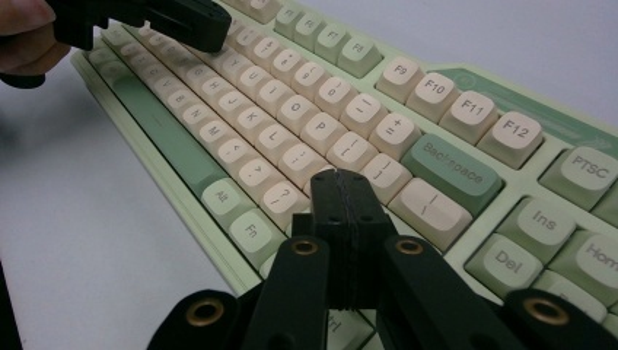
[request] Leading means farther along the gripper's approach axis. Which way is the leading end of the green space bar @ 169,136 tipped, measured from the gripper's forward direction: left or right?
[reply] left
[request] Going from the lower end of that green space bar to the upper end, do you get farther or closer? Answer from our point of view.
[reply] farther
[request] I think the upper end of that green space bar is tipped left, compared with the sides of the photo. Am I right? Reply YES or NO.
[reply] YES
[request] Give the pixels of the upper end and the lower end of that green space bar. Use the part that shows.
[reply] 120,77 and 212,187
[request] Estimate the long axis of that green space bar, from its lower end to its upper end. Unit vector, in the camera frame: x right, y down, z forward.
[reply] [-0.65, -0.58, 0.49]
